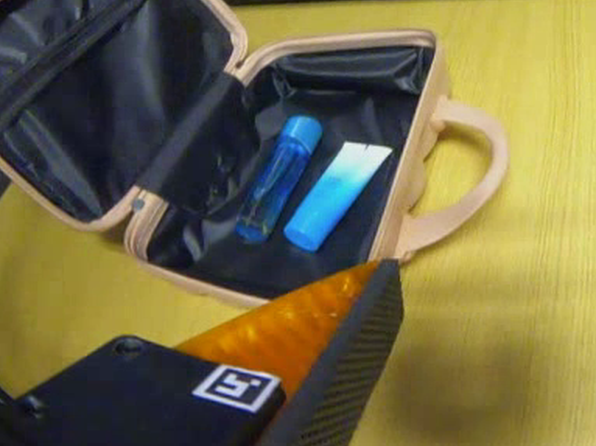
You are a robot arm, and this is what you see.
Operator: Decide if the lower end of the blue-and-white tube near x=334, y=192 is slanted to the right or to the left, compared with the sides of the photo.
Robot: Left
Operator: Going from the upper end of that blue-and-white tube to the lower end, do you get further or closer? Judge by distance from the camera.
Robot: Closer
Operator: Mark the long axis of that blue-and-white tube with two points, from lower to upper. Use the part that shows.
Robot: x=295, y=245 and x=374, y=138
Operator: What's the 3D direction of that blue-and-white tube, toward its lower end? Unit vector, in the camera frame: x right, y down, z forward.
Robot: [-0.50, 0.73, -0.46]
